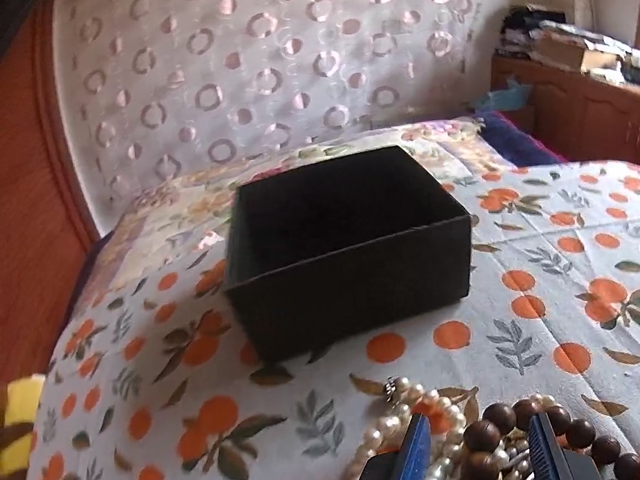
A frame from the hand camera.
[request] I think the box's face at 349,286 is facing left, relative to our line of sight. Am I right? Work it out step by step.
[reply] Normal (right, down, forward): (0.15, 0.50, -0.85)
Result: no
